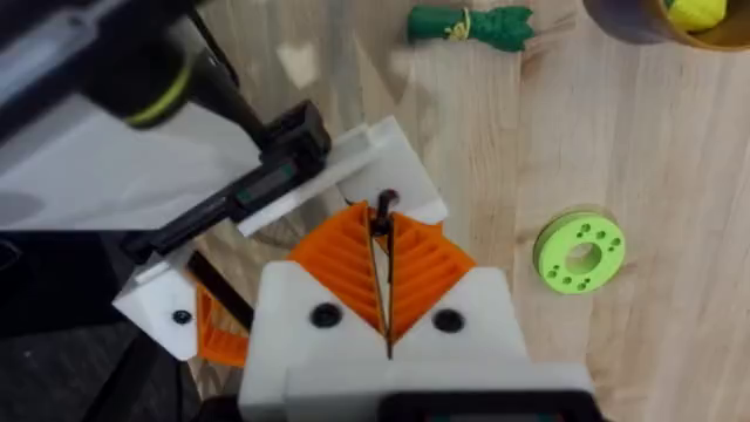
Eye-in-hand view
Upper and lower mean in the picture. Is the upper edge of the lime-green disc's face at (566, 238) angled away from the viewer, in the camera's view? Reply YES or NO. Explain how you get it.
Normal (right, down, forward): [0.06, 0.40, -0.91]
Result: NO

